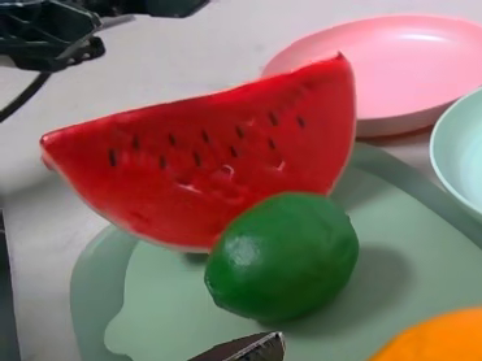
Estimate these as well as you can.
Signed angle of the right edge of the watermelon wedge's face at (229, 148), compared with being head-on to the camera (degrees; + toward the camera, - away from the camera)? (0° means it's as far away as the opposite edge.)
-7
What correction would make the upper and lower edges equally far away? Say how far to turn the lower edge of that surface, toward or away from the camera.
turn it 3° away from the camera
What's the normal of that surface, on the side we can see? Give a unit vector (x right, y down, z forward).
x=0.14, y=0.01, z=-0.99
